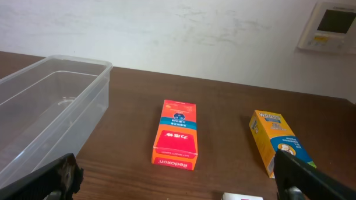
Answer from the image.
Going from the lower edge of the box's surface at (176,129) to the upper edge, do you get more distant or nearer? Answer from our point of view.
More distant.
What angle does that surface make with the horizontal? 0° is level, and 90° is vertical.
0°.
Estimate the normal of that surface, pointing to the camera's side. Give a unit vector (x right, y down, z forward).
[0.15, -0.85, -0.50]
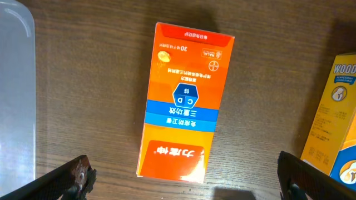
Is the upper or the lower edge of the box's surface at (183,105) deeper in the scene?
The lower edge.
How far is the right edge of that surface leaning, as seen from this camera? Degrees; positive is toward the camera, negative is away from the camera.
-5
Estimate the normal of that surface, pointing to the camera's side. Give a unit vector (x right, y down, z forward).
[0.05, 0.18, -0.98]
